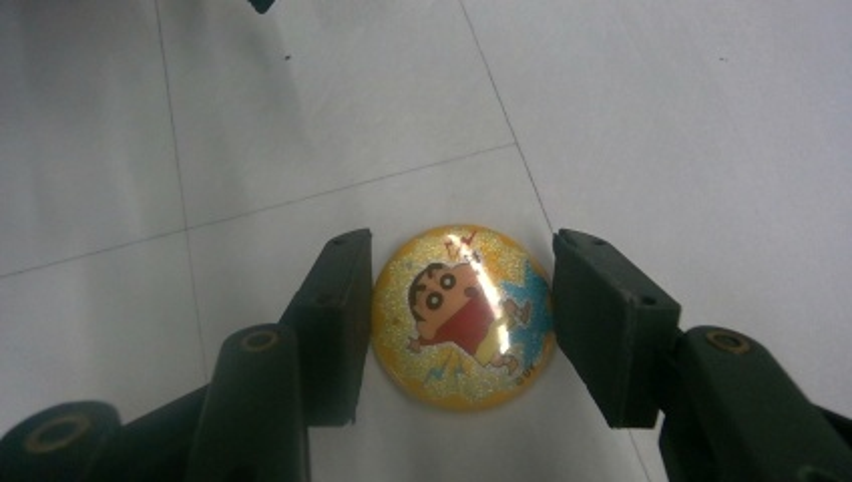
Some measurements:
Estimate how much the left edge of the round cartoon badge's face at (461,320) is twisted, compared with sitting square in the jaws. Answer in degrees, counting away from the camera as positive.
1
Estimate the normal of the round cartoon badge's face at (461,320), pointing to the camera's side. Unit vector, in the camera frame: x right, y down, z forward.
x=-0.01, y=-0.27, z=-0.96
